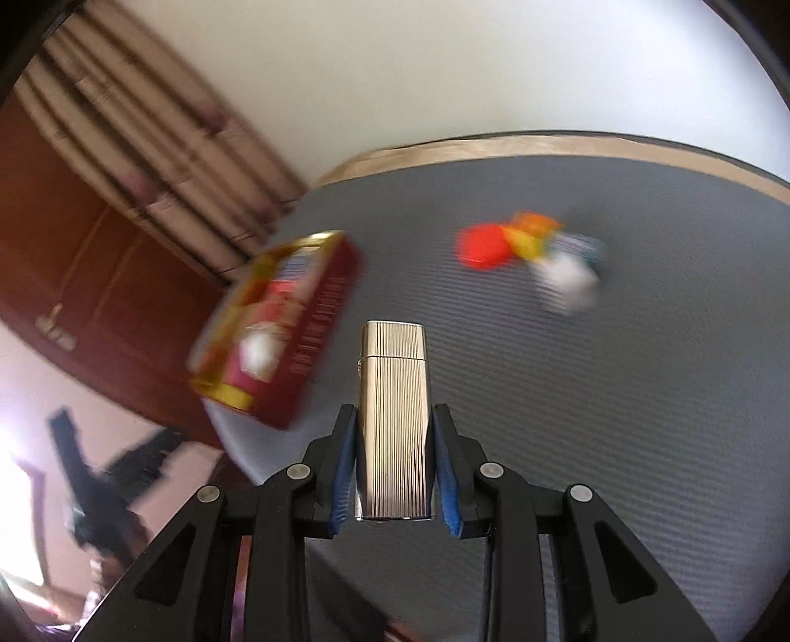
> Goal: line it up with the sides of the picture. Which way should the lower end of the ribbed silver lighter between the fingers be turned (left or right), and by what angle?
turn it 1 deg left
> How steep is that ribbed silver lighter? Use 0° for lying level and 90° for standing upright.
8 deg
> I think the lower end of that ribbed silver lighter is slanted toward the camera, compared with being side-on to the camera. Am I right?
yes
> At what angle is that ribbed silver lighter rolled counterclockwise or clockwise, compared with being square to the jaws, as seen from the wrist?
1 deg counterclockwise
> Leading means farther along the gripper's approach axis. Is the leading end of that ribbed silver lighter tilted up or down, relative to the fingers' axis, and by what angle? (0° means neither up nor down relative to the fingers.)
47 deg up
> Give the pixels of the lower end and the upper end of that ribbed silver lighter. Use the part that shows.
<397, 520> and <393, 321>
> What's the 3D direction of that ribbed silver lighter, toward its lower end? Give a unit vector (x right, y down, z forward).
(0.02, 0.86, -0.51)
